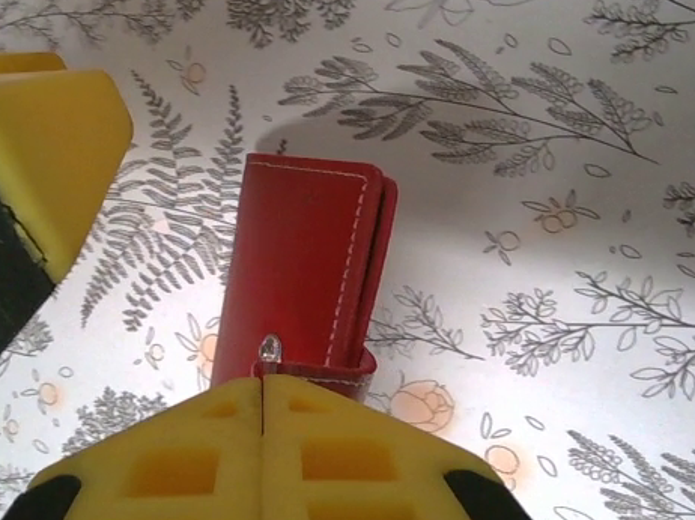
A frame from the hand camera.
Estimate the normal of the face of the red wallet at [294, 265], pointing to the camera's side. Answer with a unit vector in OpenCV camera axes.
(-0.69, -0.05, -0.72)
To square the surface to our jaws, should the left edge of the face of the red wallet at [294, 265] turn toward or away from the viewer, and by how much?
Turn it 53° toward the viewer
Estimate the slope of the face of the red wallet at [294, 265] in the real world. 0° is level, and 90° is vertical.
30°
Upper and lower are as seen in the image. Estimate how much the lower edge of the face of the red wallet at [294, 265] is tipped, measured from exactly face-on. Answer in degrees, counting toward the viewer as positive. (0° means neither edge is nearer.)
4
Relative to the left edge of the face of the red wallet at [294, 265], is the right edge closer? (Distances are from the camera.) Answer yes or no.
Yes
